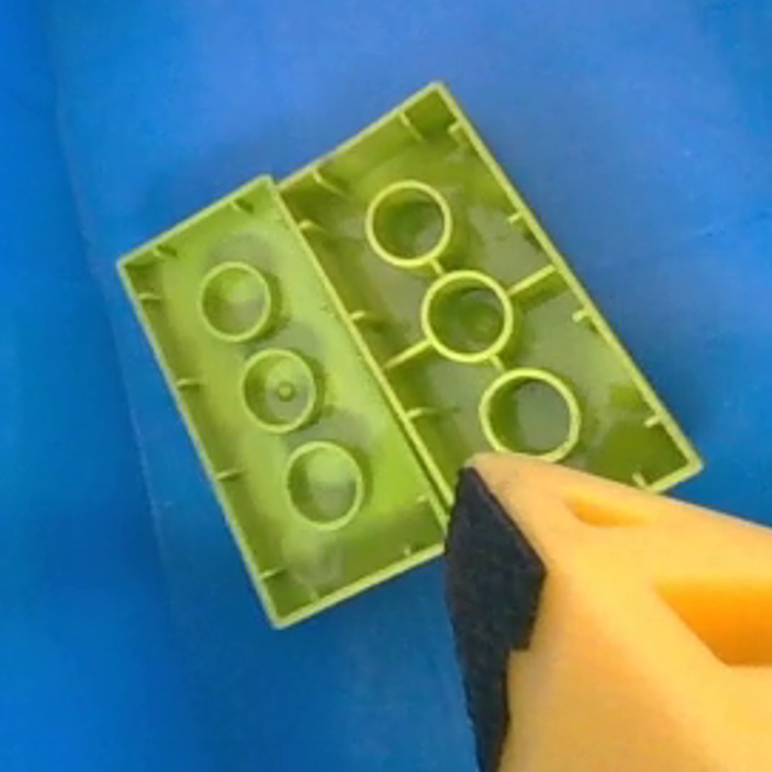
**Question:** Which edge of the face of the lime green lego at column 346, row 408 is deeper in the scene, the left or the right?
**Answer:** Left

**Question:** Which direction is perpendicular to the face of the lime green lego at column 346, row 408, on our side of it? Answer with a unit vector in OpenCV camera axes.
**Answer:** [-0.20, -0.08, -0.98]

